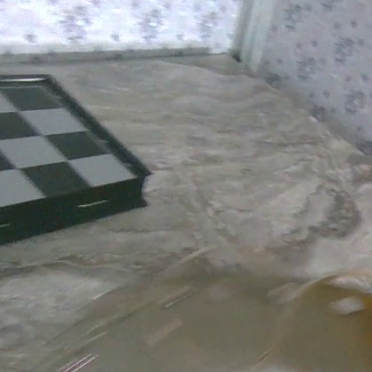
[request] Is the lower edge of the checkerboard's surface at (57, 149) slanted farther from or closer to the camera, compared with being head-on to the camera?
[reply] Closer
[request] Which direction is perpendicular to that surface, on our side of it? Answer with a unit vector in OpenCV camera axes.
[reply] [0.17, -0.79, -0.59]
